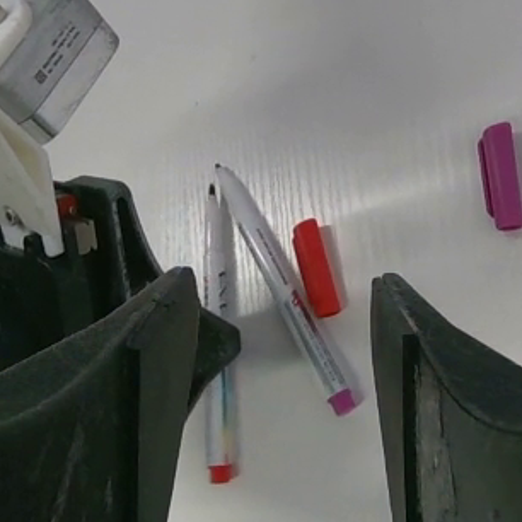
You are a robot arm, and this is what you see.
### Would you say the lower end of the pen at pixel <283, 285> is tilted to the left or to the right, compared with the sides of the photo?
Right

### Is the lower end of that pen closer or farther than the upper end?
Closer

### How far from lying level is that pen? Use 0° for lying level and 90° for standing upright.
2°

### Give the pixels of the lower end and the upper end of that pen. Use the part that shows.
<348, 412> and <220, 163>

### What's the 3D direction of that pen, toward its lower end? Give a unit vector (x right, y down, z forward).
[0.41, 0.81, -0.41]

